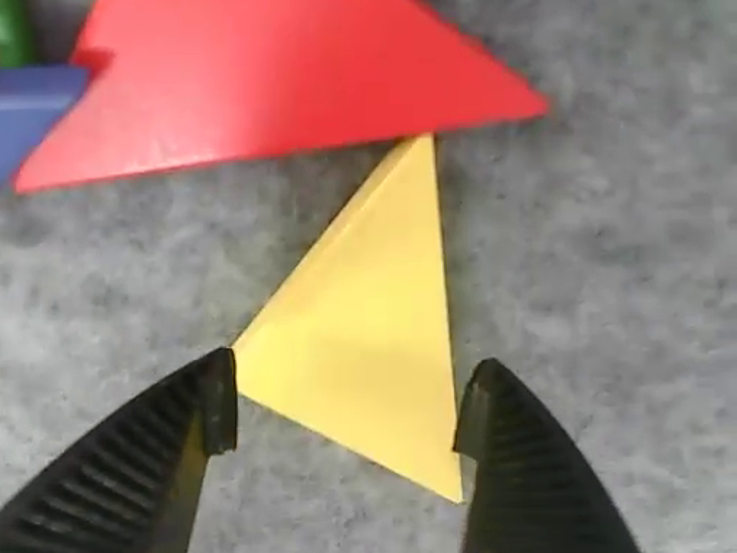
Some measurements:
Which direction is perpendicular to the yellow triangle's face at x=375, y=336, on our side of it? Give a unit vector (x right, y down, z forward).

x=0.12, y=0.54, z=-0.83

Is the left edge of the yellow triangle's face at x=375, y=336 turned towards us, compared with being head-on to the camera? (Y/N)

Y

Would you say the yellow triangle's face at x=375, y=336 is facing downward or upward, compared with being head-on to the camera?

down

